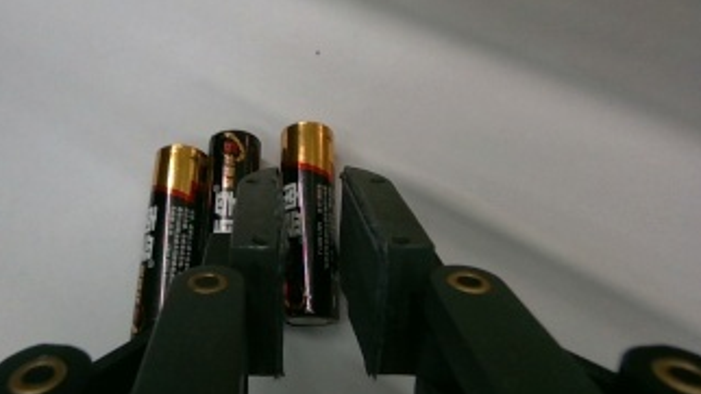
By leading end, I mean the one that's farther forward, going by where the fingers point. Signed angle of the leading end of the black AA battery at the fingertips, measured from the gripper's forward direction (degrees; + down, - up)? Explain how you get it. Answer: Ends: upper (x=304, y=122); lower (x=314, y=323)
Axis, lower to upper (right, down, forward): (-0.07, -0.95, 0.29)
Fingers: (-0.16, -0.34, 0.92)
Result: -52
